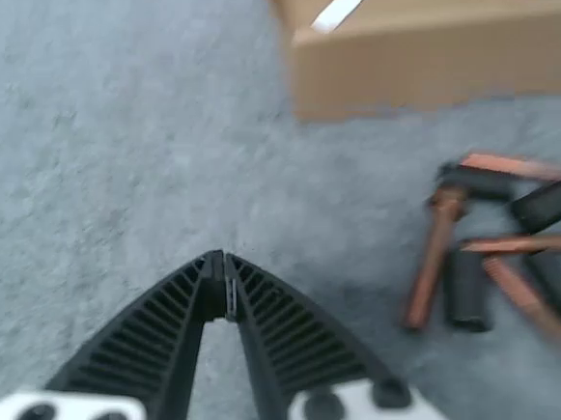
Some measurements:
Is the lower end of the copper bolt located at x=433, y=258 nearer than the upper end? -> yes
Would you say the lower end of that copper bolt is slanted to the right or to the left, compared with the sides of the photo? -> to the left
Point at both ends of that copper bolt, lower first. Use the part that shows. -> x=412, y=330 and x=453, y=187
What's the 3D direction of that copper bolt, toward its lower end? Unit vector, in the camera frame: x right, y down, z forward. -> [-0.40, 0.82, -0.42]
